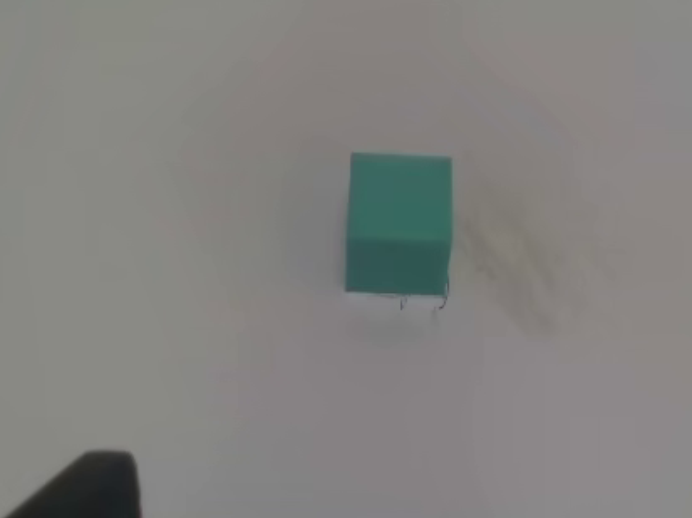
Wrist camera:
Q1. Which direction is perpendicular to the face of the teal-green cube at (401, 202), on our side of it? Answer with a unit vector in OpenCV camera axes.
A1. [-0.02, -0.46, -0.89]

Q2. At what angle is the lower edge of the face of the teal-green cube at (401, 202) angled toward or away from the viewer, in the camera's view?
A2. 31 degrees toward

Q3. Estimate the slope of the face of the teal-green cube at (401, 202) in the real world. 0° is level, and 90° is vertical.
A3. 4 degrees

